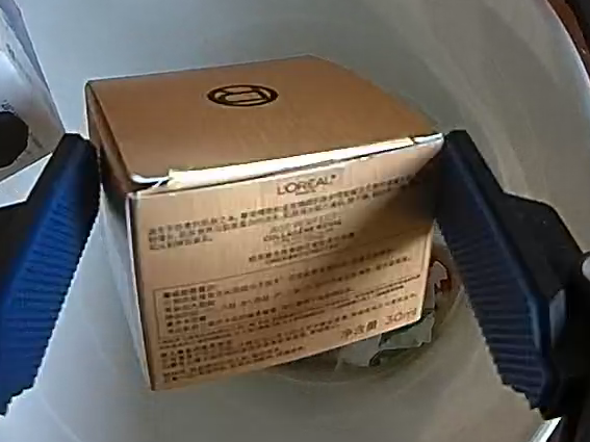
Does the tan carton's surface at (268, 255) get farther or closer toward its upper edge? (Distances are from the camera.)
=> Closer
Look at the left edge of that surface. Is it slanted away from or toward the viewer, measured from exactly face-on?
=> Toward
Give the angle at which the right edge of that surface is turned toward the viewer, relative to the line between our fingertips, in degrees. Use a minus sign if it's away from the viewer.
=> -19
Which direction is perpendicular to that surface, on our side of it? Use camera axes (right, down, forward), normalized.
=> x=0.36, y=0.53, z=-0.77
